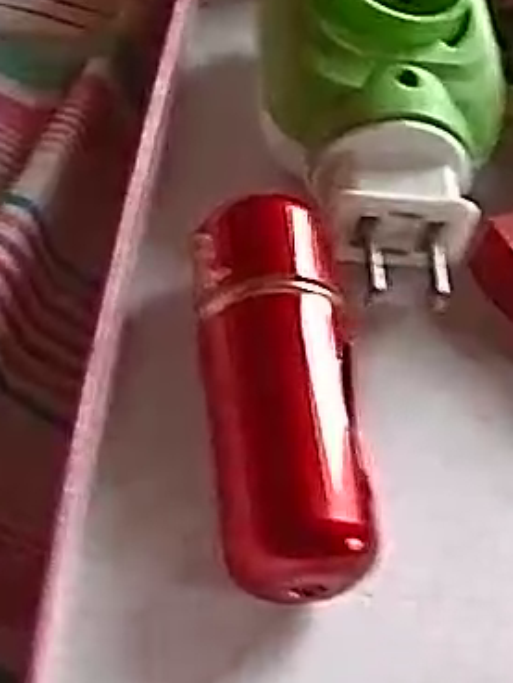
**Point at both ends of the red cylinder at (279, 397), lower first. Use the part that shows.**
(299, 601) and (259, 193)

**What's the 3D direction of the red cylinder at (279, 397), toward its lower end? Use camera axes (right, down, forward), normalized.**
[0.07, 0.86, -0.51]

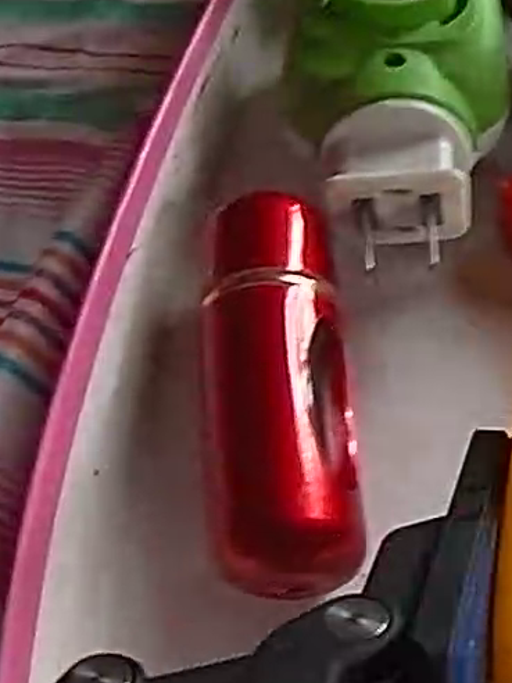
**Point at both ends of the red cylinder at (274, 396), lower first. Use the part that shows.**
(295, 599) and (267, 192)

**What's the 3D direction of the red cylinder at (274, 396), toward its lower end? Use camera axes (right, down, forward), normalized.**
[0.02, 0.86, -0.50]

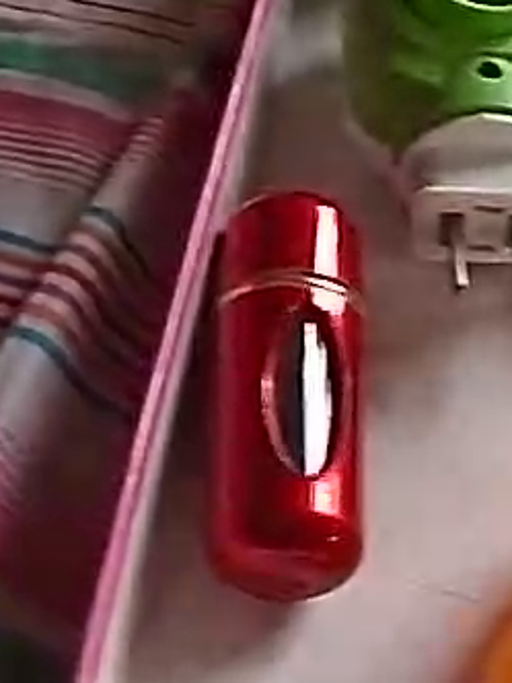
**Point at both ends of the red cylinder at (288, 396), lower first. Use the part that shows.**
(283, 599) and (293, 192)

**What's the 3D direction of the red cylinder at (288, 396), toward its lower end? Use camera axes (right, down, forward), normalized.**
[-0.04, 0.84, -0.54]

